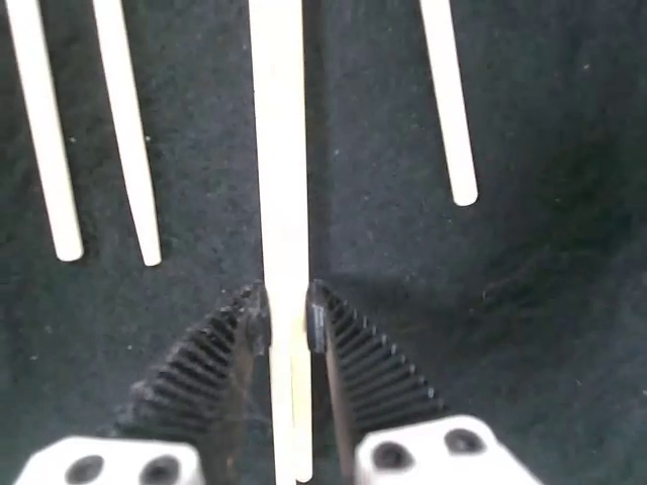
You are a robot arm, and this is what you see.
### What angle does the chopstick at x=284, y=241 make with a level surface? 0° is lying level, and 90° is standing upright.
5°

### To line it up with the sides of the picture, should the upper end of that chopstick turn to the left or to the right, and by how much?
Turn it 2° to the right

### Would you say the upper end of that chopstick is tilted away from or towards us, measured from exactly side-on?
Towards us

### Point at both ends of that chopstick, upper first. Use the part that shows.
x=277, y=0 and x=291, y=483

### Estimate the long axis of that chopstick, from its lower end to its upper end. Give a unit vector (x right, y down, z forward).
(-0.01, -0.97, -0.23)

